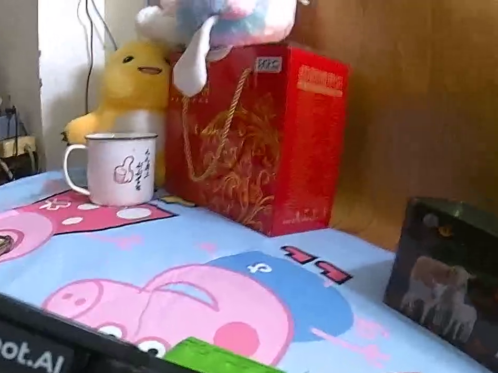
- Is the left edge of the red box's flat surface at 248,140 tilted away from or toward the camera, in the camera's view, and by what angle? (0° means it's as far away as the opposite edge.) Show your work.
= Normal (right, down, forward): [-0.72, 0.07, -0.69]
Result: 46° away from the camera
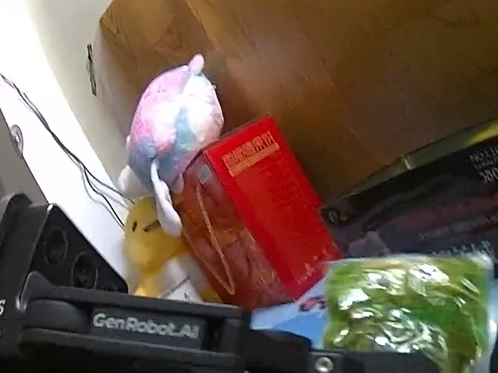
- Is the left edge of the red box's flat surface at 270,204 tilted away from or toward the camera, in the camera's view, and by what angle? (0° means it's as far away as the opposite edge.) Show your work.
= Normal (right, down, forward): [0.38, -0.26, -0.89]
Result: 26° toward the camera
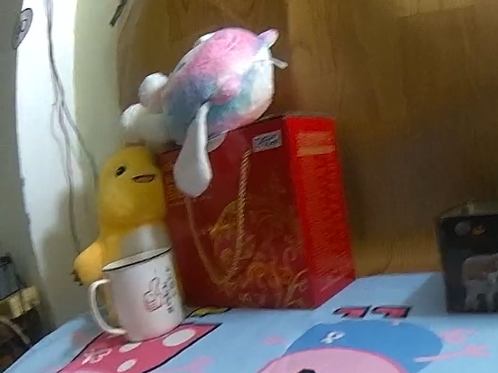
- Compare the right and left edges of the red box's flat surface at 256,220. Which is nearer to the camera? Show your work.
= Normal (right, down, forward): [-0.61, 0.12, -0.78]
Result: the right edge
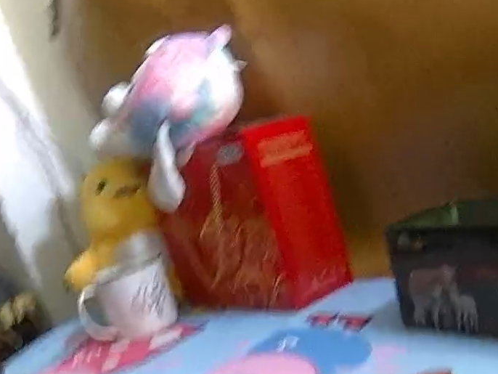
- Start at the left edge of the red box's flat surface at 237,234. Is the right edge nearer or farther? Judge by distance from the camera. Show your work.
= Normal (right, down, forward): [-0.70, 0.26, -0.67]
Result: nearer
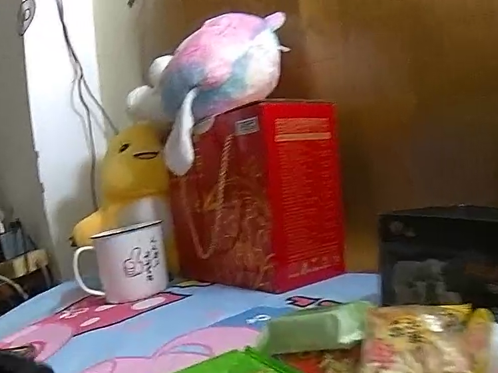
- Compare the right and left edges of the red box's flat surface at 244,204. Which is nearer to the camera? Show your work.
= Normal (right, down, forward): [-0.78, 0.11, -0.62]
Result: the right edge
